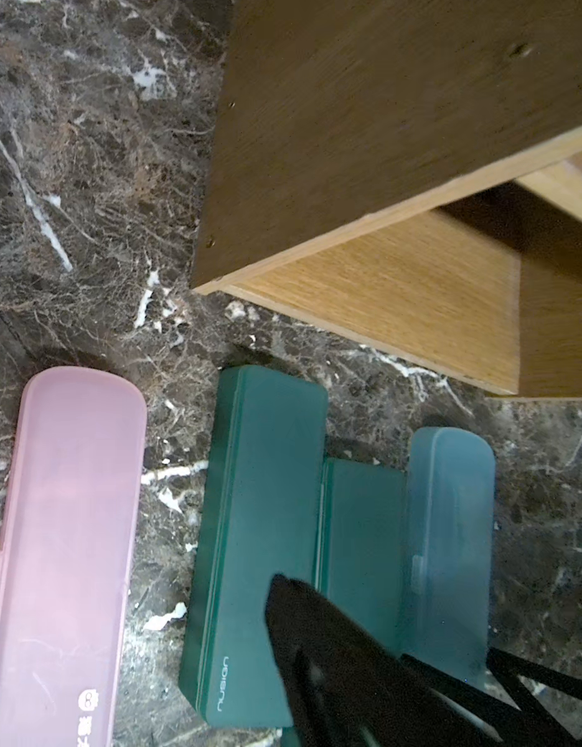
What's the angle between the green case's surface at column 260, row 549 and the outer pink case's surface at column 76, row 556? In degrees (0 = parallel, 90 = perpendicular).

1 deg.

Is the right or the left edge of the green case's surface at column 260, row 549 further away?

Right.

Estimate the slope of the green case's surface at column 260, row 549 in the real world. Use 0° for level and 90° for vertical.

3 deg.

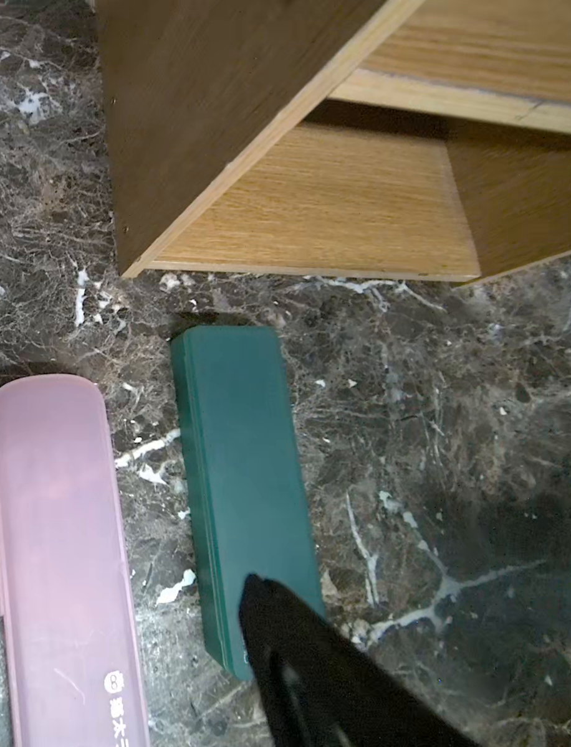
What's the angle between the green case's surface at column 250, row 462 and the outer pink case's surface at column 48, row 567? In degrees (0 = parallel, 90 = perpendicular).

2 deg.

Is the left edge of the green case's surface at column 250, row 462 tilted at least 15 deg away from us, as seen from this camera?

No.

